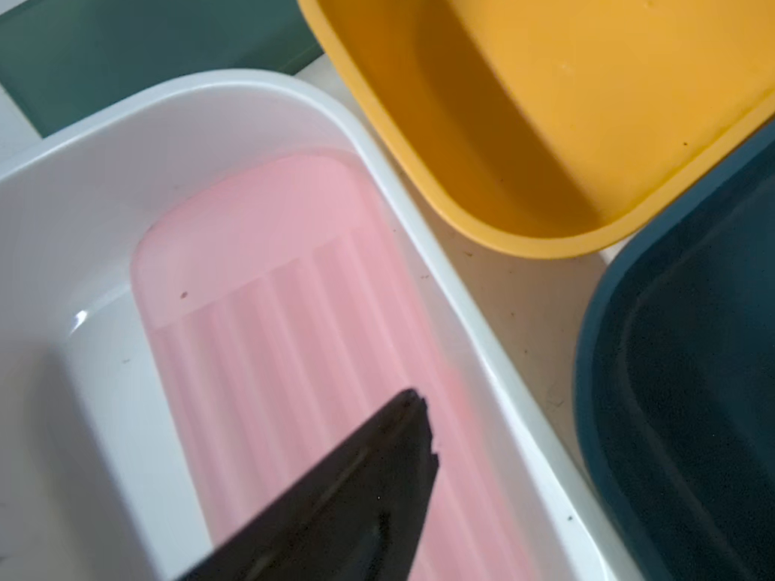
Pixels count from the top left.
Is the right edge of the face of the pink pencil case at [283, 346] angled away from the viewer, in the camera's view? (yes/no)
No.
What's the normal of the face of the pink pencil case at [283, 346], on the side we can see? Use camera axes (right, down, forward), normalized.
x=-0.31, y=-0.03, z=-0.95
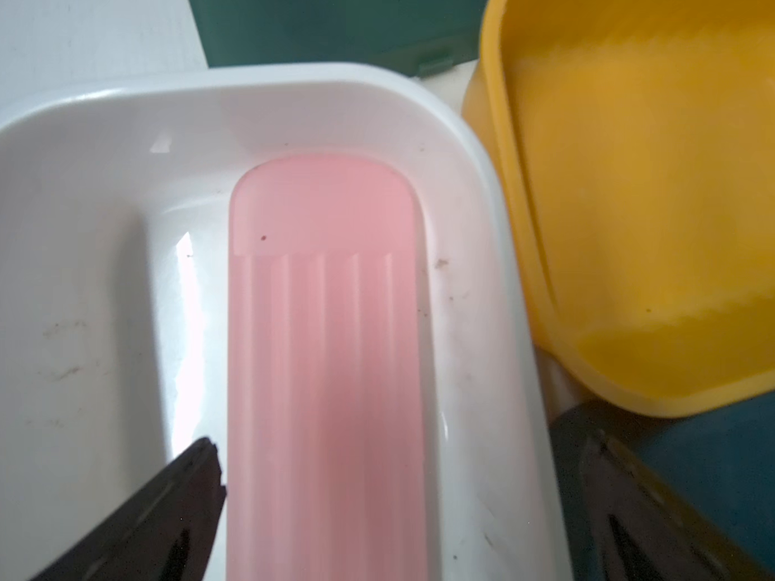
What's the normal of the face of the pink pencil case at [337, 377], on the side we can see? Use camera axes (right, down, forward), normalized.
x=0.16, y=0.02, z=-0.99
